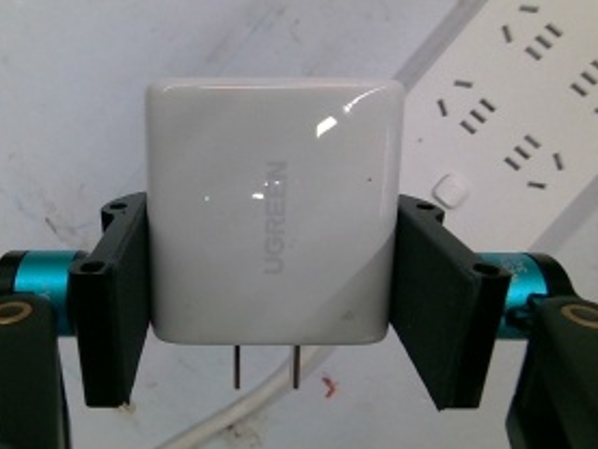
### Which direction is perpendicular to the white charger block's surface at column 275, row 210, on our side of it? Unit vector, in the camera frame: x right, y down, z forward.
(0.12, 0.18, -0.98)

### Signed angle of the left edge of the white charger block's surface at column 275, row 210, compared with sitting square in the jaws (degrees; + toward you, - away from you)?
-2

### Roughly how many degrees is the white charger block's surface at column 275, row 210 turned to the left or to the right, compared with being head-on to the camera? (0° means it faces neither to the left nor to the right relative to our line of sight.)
to the right by 4 deg

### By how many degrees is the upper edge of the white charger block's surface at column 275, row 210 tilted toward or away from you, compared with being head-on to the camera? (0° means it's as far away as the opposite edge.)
toward me by 9 deg

